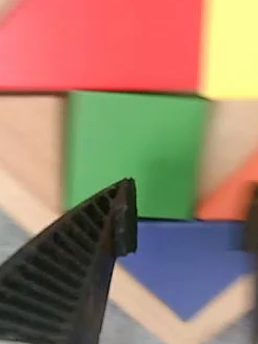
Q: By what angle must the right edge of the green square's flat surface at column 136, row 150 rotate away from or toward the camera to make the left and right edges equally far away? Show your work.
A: Normal (right, down, forward): (-0.03, 0.36, -0.93)
Result: Turn it away from the camera by 1°.
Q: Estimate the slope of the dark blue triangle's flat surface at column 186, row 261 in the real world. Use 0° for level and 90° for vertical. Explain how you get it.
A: Normal (right, down, forward): (0.00, 0.39, -0.92)
Up: (-0.05, 0.37, -0.93)
Result: 3°.
